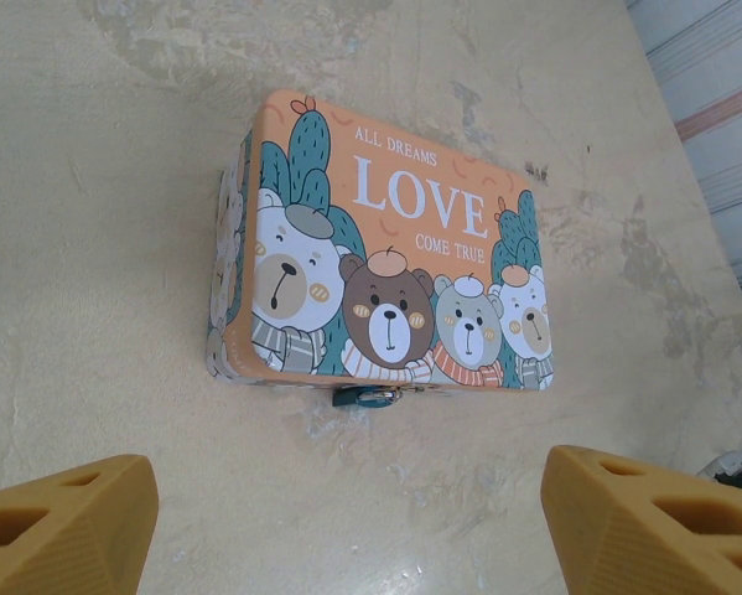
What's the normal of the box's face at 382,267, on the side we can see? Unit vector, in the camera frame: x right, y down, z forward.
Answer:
(0.55, -0.24, -0.80)
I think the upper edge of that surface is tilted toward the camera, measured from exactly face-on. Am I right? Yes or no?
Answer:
no
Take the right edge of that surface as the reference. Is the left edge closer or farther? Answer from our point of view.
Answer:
closer
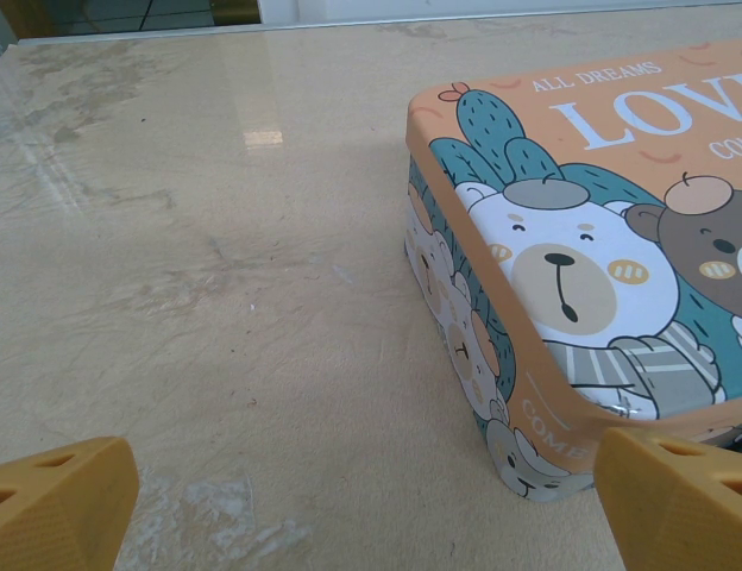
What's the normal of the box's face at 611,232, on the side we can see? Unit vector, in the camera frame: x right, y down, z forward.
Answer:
(-0.01, -0.62, -0.78)
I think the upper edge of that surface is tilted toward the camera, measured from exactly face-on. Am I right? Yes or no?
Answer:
no
